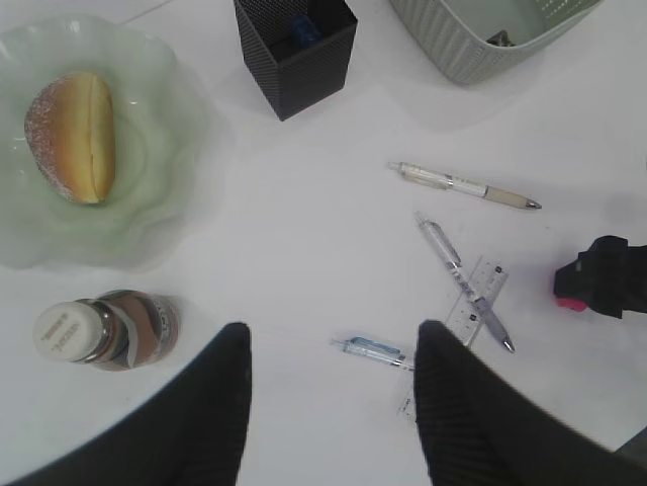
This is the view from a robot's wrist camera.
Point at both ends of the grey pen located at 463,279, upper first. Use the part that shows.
419,211 and 511,353
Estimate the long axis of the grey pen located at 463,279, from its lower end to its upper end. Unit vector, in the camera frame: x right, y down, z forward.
[-0.51, -0.85, 0.12]
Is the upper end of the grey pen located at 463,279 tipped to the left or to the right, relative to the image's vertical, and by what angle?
left by 33°
